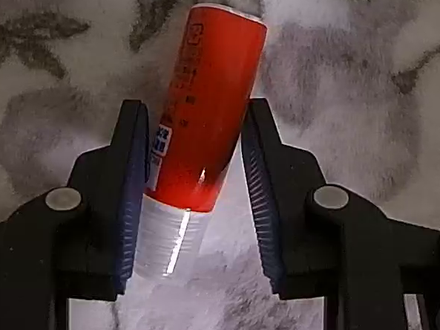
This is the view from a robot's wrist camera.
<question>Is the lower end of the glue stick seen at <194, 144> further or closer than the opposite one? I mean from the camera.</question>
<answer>Further.</answer>
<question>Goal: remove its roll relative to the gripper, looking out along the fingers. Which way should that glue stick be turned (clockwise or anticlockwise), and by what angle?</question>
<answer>Turn it 14° anticlockwise.</answer>
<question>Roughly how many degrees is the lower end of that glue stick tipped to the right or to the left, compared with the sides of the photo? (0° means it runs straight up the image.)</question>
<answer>14° to the left.</answer>
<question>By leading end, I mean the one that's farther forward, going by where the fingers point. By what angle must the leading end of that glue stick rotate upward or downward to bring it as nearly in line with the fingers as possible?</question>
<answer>Turn it 71° downward.</answer>
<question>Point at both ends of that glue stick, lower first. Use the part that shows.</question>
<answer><158, 280> and <227, 7></answer>
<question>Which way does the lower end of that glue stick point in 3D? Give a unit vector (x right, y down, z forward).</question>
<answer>[-0.24, 0.93, 0.28]</answer>
